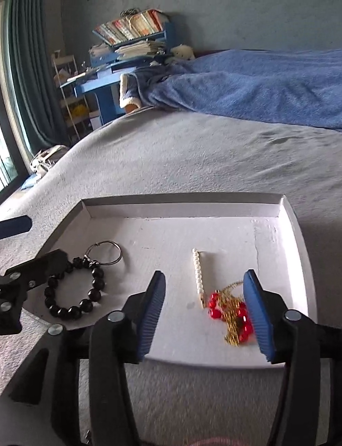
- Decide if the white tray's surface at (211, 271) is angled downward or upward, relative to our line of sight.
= up
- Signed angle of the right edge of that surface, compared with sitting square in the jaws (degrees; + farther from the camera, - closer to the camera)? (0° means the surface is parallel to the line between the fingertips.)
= -7
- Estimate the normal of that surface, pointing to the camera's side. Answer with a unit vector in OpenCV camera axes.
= x=-0.21, y=-0.74, z=-0.64
